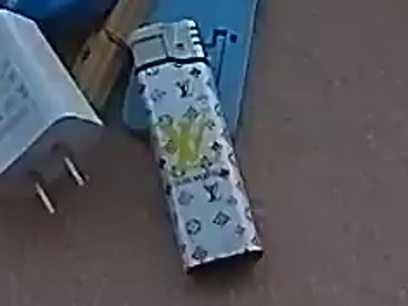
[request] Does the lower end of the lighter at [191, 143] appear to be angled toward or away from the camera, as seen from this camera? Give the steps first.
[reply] Ends: lower [226, 265]; upper [157, 21]
Axis, upper to lower (right, down, forward): (0.25, 0.89, -0.39)
Result: toward
